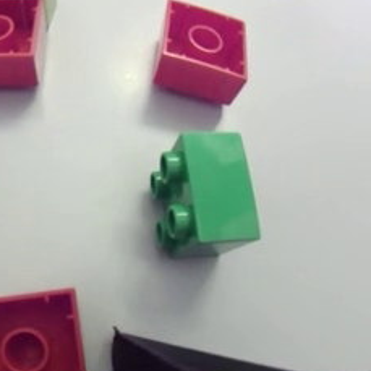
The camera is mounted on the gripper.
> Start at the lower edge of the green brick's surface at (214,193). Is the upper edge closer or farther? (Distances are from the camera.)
Farther
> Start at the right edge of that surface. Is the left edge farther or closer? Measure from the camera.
Closer
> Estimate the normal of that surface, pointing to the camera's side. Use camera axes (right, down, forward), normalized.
[0.28, -0.31, -0.91]
